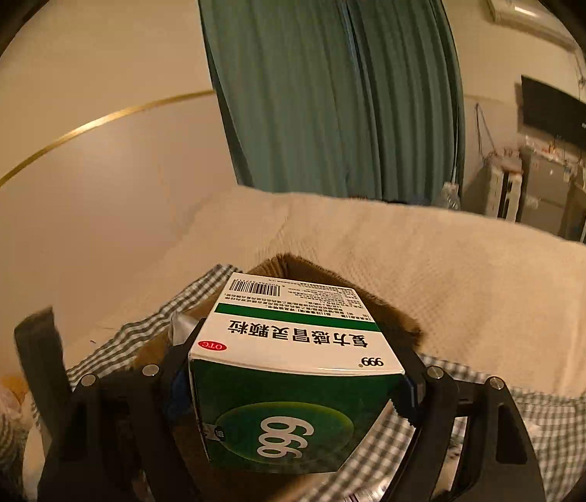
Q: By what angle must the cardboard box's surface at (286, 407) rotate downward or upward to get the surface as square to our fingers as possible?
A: Turn it upward by 3 degrees
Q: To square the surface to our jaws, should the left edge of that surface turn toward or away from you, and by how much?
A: Turn it away from me by 3 degrees
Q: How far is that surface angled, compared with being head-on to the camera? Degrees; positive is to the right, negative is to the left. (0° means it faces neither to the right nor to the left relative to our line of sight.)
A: 2
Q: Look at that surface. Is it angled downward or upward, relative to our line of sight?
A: Downward
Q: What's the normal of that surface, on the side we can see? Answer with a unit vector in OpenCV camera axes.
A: (0.05, 0.27, -0.96)
